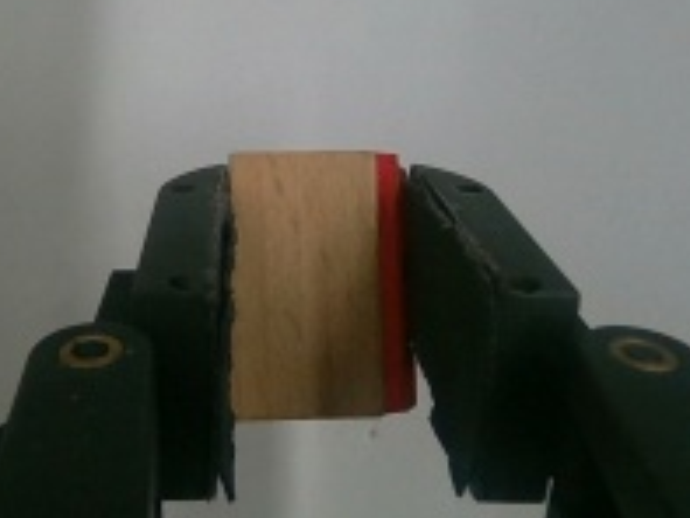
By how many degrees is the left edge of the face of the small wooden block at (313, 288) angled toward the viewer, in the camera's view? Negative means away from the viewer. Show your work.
Normal (right, down, forward): (0.14, -0.06, -0.99)
Result: 6

